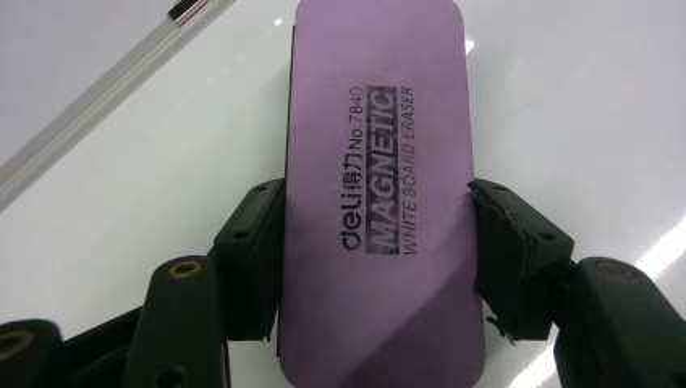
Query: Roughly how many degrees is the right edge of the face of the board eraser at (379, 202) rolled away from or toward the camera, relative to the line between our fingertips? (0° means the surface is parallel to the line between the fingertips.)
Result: 2° away from the camera.
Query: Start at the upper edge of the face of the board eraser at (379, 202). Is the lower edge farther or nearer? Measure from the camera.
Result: Nearer.
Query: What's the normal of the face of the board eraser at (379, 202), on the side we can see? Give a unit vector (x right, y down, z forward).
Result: x=0.04, y=-0.20, z=-0.98
